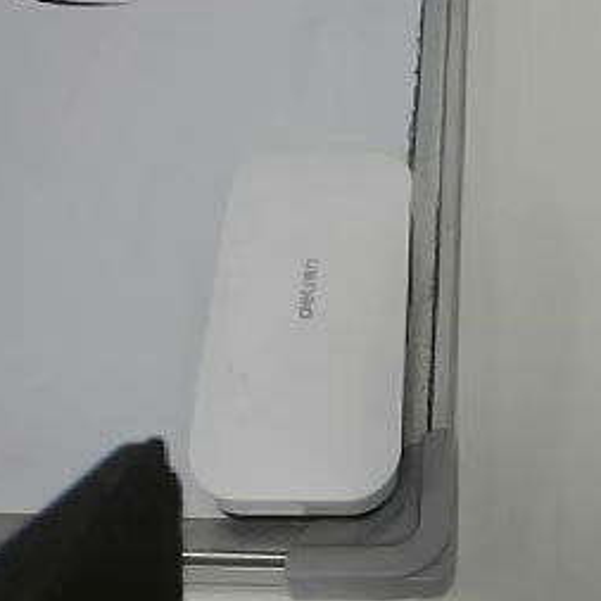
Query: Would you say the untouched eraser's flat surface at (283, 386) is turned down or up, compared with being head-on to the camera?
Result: up
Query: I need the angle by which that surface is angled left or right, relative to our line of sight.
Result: 10 degrees left
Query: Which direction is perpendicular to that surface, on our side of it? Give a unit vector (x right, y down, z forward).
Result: x=-0.13, y=-0.64, z=-0.76
